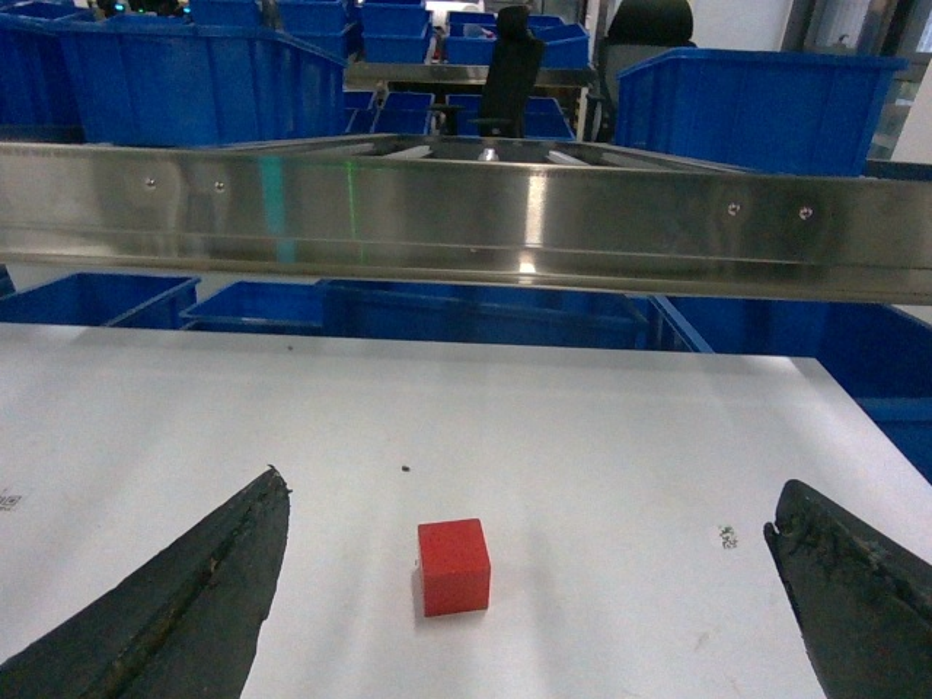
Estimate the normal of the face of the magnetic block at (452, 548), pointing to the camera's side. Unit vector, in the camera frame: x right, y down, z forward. (0.02, -0.87, -0.49)
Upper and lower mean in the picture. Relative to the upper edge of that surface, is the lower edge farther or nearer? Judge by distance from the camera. Nearer
